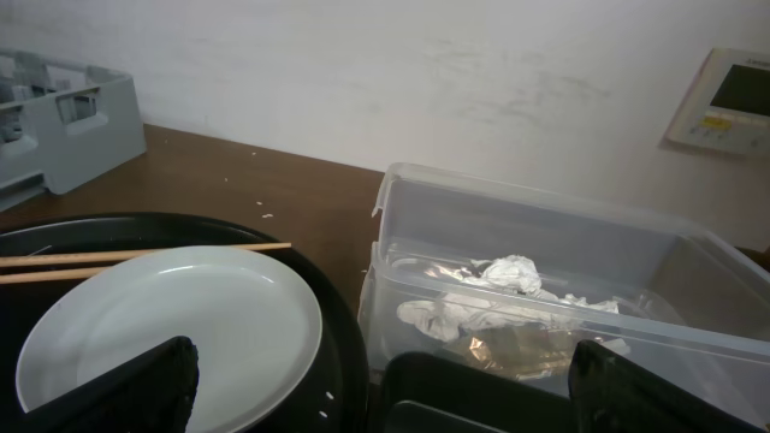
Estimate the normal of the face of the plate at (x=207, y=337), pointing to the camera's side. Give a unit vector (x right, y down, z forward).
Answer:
(0.17, -0.84, -0.51)
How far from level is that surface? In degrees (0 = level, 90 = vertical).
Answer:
2°
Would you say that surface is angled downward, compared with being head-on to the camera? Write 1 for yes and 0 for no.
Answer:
0
